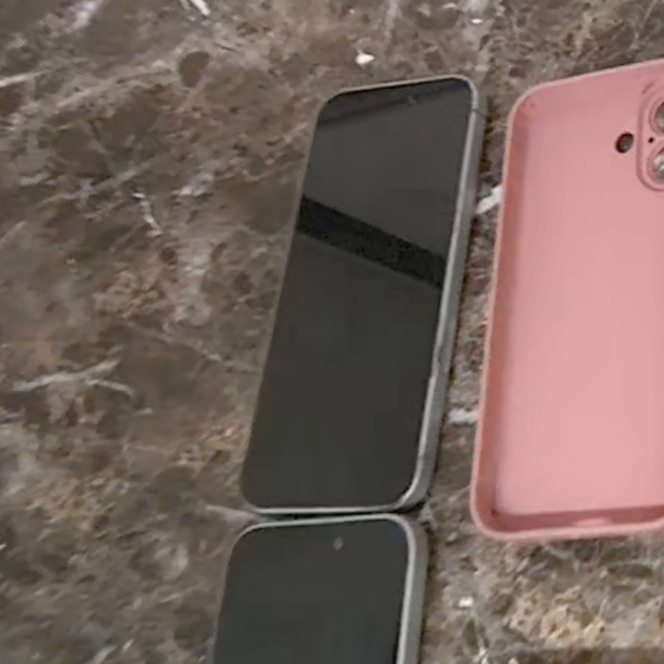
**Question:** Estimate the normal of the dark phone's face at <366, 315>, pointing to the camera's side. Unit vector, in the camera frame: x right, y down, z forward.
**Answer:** (-0.66, -0.26, -0.70)

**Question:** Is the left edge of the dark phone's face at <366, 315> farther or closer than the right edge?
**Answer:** farther

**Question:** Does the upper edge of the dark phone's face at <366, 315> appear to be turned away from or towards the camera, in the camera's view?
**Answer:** away from the camera

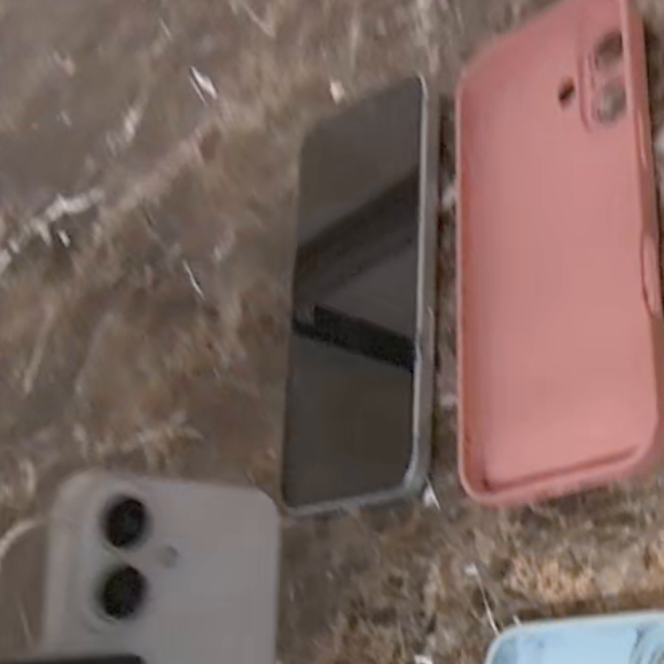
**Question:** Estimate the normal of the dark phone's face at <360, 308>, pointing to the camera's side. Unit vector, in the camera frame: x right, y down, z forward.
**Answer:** (-0.78, -0.28, -0.56)

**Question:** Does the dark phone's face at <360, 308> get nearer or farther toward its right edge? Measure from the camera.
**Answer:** nearer

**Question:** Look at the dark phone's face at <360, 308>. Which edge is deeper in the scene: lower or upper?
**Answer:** the upper edge

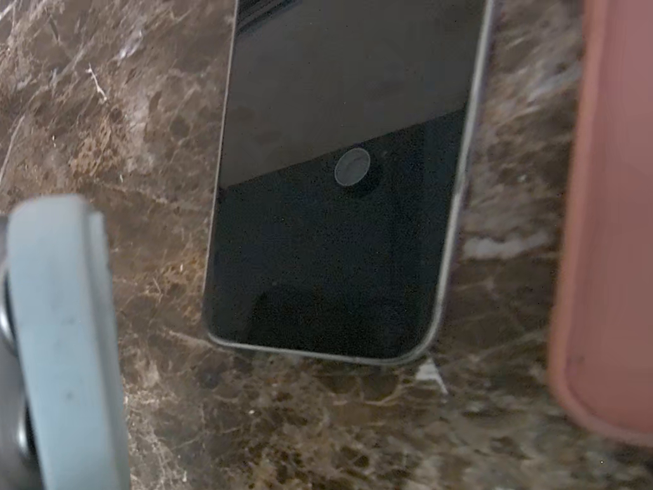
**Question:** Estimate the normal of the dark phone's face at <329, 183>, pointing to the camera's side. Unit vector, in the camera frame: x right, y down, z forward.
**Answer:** (-0.34, -0.23, -0.91)

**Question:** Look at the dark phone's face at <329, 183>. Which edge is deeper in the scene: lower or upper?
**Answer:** the upper edge

